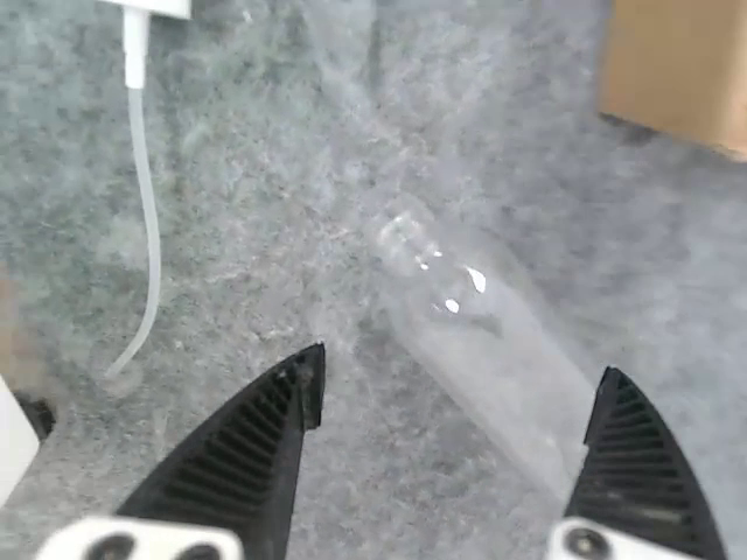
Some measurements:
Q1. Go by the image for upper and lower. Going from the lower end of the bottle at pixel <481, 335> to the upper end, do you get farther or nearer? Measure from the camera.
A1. nearer

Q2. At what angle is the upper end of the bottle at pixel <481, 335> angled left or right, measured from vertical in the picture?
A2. 35° left

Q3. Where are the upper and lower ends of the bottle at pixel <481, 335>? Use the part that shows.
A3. <389, 202> and <585, 486>

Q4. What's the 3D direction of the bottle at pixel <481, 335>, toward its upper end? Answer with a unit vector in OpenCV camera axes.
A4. [-0.56, -0.74, -0.37]

